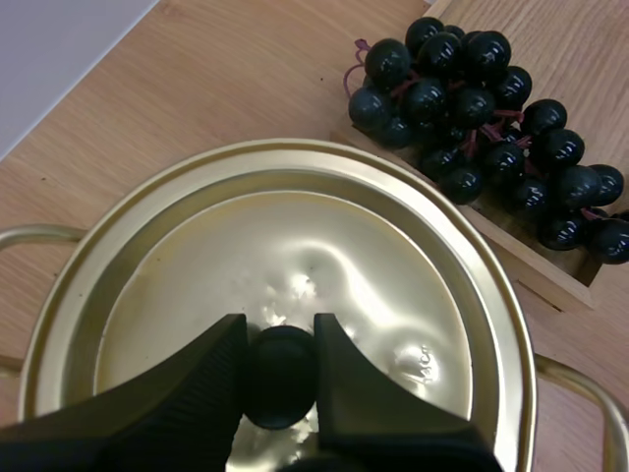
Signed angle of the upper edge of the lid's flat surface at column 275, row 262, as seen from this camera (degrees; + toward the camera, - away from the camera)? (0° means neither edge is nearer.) -7
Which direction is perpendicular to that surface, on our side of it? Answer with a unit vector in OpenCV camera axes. (0.02, -0.19, -0.98)
